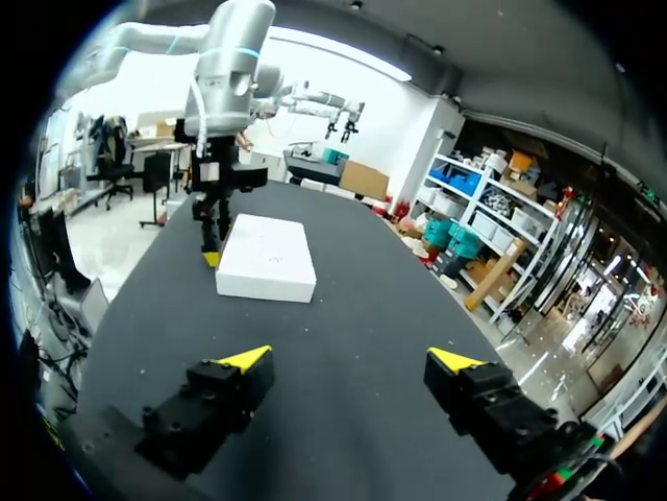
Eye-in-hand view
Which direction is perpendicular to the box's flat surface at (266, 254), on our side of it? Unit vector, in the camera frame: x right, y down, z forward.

(0.31, -0.83, -0.47)

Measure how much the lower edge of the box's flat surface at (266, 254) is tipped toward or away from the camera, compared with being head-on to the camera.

toward the camera by 56°

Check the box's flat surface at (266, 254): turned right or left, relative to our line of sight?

right

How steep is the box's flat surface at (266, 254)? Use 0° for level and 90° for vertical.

2°

